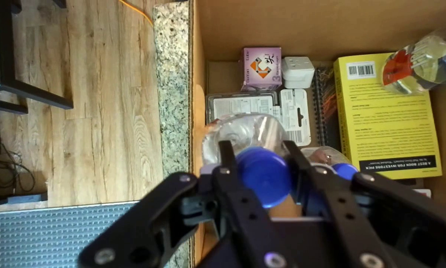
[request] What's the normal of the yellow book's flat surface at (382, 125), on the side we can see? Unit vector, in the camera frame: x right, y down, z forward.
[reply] x=0.01, y=-0.10, z=-0.99
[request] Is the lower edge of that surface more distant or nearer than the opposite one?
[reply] nearer
